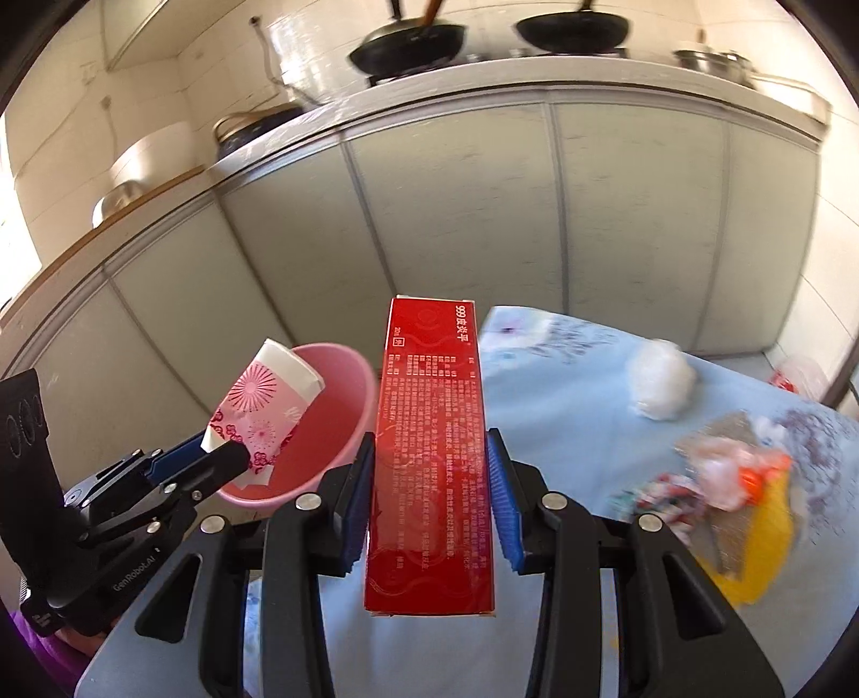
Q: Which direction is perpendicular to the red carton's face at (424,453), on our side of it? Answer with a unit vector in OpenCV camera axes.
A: (0.07, -0.63, -0.77)
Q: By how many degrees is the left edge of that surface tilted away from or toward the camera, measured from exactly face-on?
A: 3 degrees toward
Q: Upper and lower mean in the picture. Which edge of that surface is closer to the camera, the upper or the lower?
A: lower
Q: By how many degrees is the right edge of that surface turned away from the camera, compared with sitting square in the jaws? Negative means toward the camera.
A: 4
